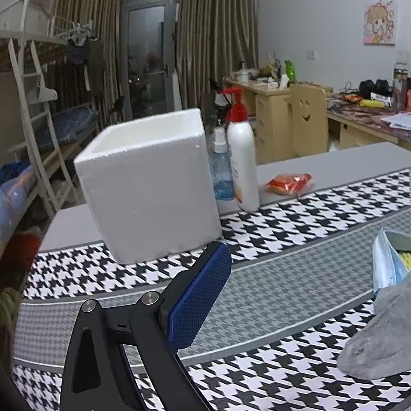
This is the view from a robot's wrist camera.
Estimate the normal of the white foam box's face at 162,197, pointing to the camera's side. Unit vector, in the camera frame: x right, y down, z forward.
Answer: [0.12, 0.53, -0.84]
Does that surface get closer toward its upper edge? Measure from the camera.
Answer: yes
